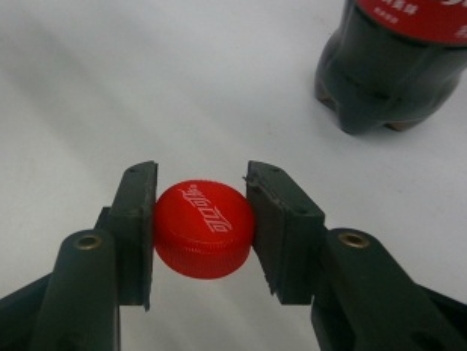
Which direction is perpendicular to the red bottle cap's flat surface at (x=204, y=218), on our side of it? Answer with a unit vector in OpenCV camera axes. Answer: (0.18, -0.67, -0.72)
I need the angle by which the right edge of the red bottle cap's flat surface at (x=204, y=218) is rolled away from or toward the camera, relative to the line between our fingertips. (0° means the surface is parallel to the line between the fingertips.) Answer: 3° away from the camera
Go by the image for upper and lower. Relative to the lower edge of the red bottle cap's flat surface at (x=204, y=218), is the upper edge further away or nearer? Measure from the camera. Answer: further away
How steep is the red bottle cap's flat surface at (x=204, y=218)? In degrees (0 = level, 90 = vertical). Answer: 16°
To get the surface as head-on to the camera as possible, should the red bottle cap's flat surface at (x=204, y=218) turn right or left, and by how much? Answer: turn it 9° left
